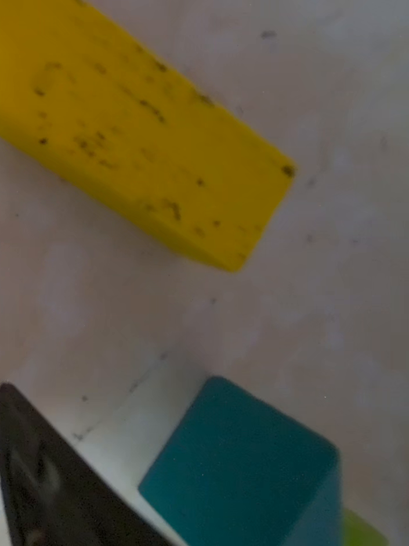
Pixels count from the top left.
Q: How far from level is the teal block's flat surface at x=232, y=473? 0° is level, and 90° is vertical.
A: 87 degrees.
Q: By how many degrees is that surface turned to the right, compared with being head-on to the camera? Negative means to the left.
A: -23
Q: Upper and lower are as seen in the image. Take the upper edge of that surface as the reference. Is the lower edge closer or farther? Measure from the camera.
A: Closer.
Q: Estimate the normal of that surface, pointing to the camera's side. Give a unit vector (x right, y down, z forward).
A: (-0.42, -0.47, -0.78)
